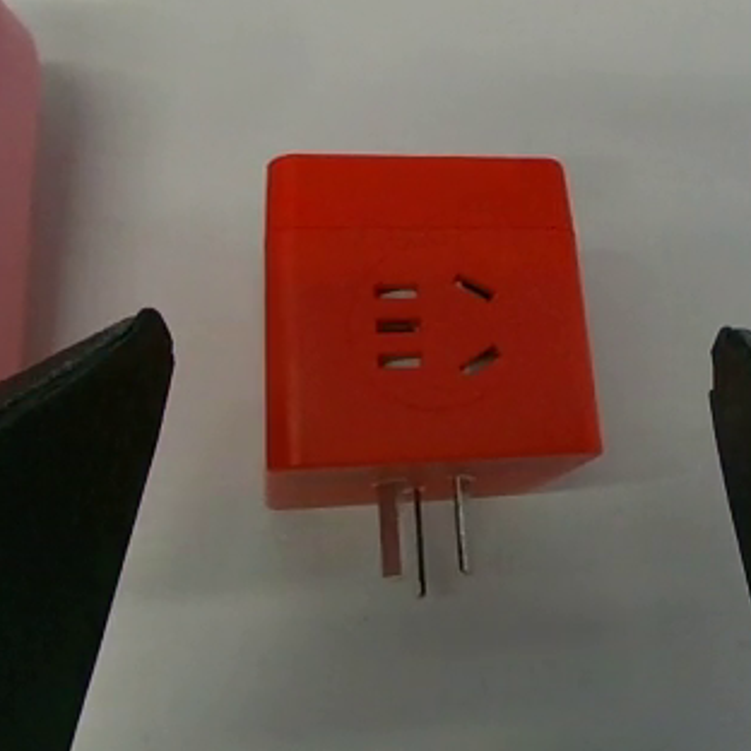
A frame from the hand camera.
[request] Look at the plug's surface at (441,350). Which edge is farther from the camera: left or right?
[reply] Right
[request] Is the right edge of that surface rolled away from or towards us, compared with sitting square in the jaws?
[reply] Away
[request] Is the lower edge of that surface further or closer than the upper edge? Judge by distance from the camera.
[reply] Closer
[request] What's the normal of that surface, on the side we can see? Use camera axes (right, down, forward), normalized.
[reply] x=0.10, y=-0.23, z=-0.97
